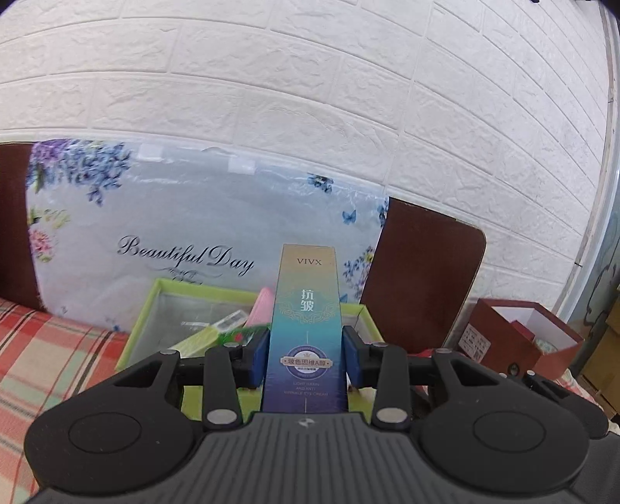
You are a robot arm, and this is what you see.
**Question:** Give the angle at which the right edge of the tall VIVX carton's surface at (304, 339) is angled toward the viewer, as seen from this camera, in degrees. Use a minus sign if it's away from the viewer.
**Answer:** -2

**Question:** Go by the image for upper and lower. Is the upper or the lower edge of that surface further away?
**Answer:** Upper

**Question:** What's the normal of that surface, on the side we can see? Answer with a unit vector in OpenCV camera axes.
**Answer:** [0.05, -0.80, -0.60]

